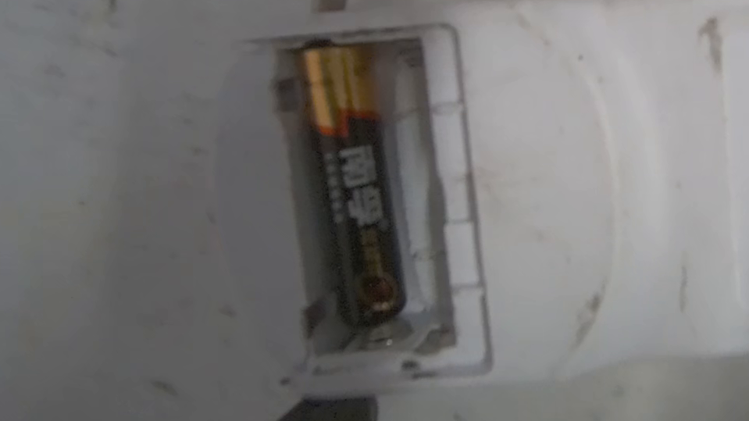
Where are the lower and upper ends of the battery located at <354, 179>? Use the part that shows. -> <381, 324> and <329, 40>
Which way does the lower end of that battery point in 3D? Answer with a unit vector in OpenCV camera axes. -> x=0.21, y=0.95, z=0.23
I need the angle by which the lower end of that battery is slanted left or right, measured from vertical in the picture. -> right by 11°
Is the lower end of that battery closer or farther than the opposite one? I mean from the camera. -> farther
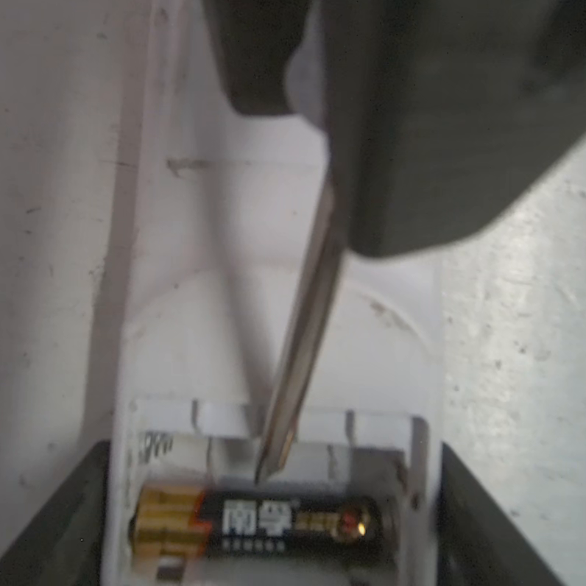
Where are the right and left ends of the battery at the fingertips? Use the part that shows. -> <387, 534> and <130, 517>
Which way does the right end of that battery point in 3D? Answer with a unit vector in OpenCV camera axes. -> x=1.00, y=0.04, z=0.08
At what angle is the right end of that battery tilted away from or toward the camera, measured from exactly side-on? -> away by 1°
